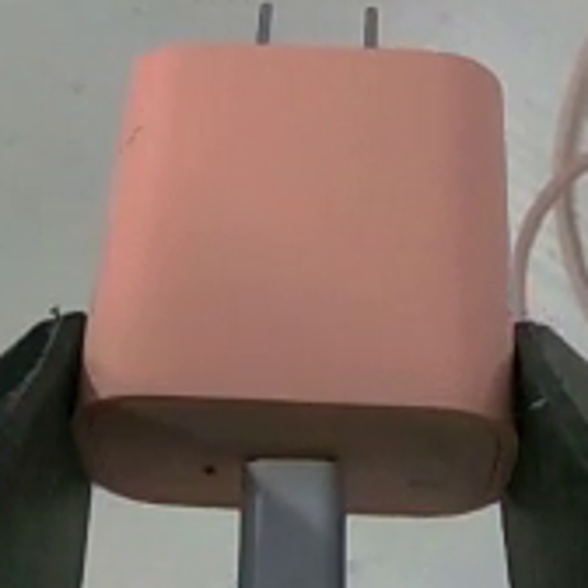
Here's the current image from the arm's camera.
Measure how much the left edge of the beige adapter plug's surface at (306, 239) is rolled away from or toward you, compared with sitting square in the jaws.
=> 0 deg
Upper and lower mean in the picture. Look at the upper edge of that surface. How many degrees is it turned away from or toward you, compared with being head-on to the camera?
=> 33 deg away
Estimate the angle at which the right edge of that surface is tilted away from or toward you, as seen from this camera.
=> 0 deg
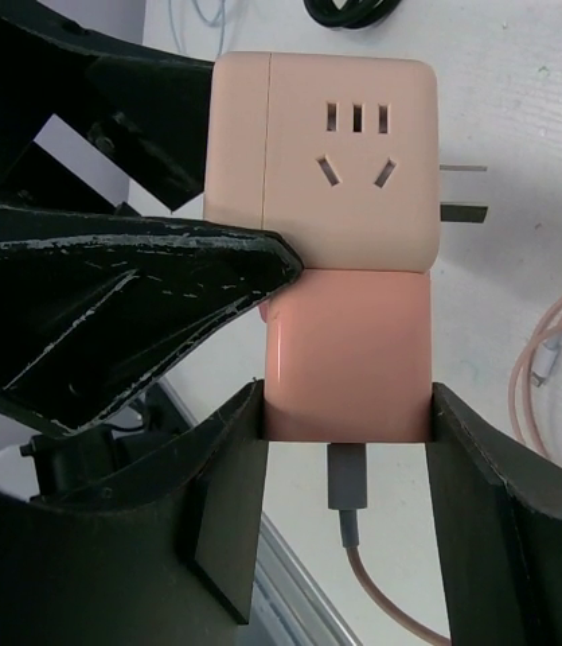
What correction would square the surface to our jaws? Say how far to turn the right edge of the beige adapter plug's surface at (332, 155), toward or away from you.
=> Turn it 4 deg toward me
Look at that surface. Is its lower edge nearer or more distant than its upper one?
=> Nearer
